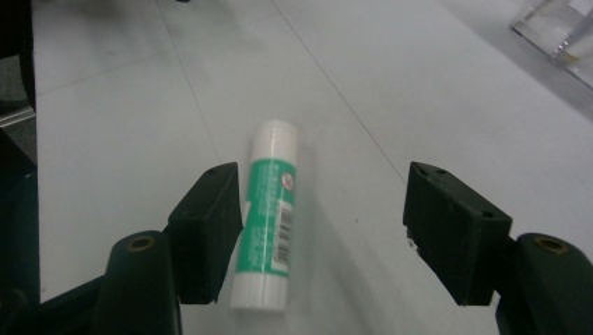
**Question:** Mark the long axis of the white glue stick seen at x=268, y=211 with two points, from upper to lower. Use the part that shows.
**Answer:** x=279, y=121 and x=256, y=309

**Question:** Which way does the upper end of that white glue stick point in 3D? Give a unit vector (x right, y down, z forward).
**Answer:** [0.07, -0.88, 0.47]

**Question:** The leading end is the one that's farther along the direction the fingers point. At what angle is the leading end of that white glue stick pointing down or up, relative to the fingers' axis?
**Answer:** Up by 44 deg.

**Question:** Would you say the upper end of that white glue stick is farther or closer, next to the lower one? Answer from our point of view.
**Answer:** Farther.

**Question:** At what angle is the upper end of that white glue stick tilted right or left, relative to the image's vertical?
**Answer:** Right by 7 deg.

